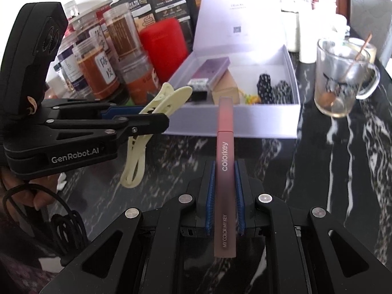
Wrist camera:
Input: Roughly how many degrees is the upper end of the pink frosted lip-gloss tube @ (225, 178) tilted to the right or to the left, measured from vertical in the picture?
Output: 0 deg
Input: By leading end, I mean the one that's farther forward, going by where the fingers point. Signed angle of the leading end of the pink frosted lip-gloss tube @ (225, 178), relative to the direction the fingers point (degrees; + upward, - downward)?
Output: 37
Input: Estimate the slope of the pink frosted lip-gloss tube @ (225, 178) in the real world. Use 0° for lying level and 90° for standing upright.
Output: 8 deg
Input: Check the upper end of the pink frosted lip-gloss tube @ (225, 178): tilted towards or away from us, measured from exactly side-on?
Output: Away
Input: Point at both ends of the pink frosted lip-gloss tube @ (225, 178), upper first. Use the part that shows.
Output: (225, 97) and (225, 257)
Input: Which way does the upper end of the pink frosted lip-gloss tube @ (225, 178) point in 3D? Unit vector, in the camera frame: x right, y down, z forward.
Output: [0.10, -0.88, 0.47]
